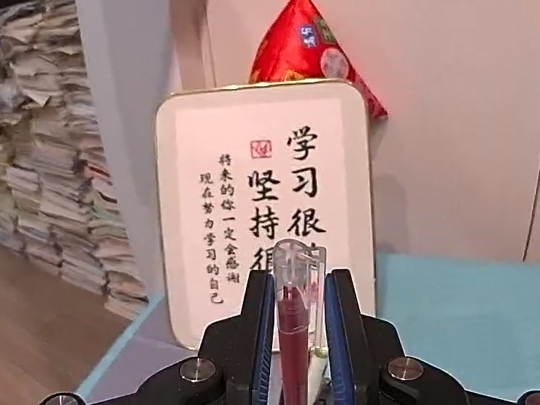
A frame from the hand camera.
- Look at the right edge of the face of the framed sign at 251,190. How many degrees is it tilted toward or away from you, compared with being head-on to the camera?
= Toward by 10°
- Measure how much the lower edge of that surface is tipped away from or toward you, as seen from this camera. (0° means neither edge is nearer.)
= Away by 3°
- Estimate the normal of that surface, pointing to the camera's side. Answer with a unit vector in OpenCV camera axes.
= (-0.13, 0.07, -0.99)
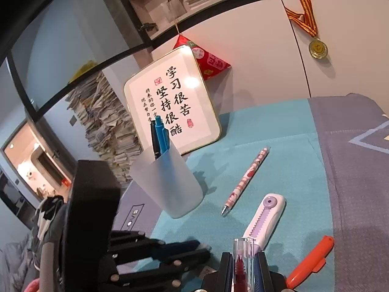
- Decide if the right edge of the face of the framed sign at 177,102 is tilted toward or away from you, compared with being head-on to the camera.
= Toward
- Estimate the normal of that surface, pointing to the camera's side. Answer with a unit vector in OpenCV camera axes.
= (-0.33, 0.12, -0.94)
